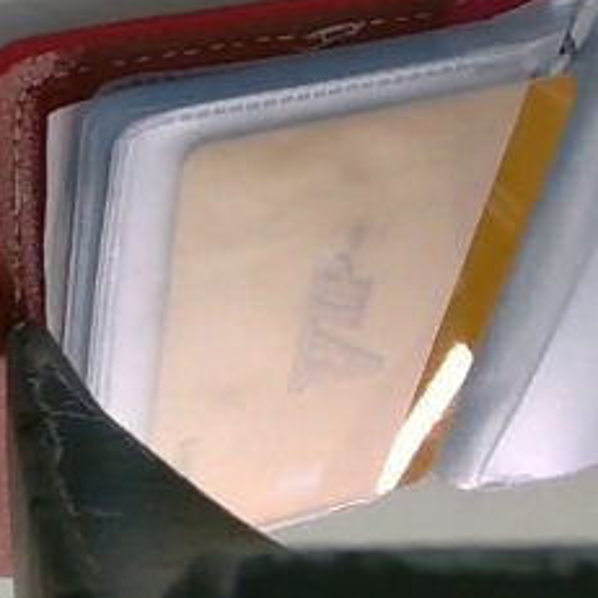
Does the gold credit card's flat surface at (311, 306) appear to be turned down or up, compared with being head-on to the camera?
Down.
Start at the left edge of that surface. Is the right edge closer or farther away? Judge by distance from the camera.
Farther away.
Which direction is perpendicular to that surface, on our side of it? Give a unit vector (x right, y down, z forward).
x=0.48, y=0.66, z=-0.58
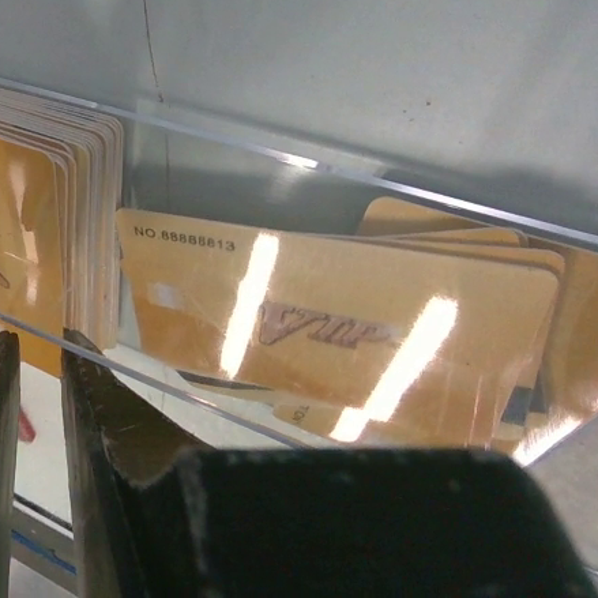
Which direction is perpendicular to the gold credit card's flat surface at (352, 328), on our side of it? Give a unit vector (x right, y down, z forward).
x=-0.22, y=0.64, z=-0.74
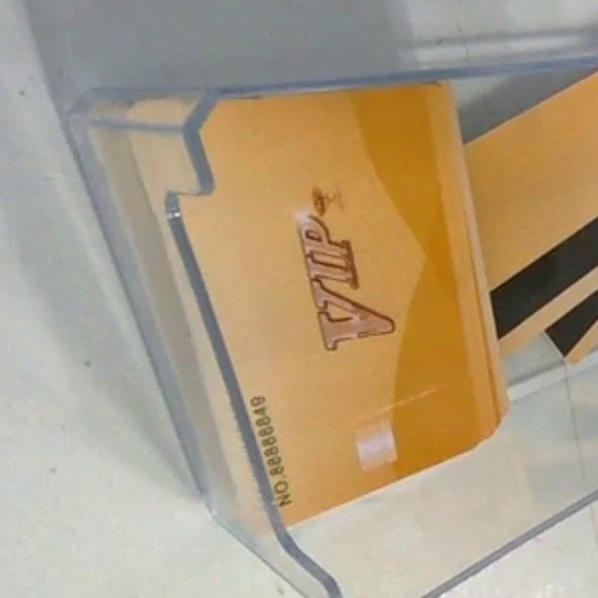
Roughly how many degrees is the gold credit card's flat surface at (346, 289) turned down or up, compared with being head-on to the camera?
Down by 8 degrees.
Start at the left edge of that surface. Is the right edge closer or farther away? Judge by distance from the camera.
Farther away.
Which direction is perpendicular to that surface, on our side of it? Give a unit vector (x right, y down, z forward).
x=0.41, y=0.14, z=-0.90
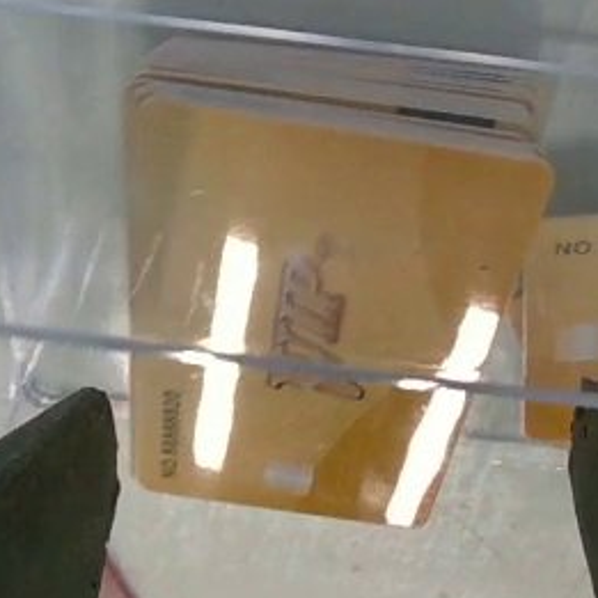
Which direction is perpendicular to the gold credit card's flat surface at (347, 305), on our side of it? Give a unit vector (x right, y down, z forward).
x=-0.13, y=0.64, z=-0.76
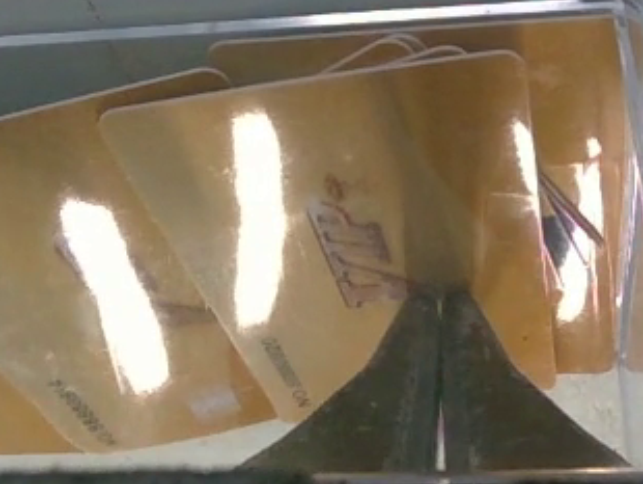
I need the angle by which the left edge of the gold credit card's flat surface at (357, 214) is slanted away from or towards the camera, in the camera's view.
Away from the camera by 7 degrees.
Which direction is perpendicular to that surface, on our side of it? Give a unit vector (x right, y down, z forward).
x=-0.11, y=0.74, z=-0.66
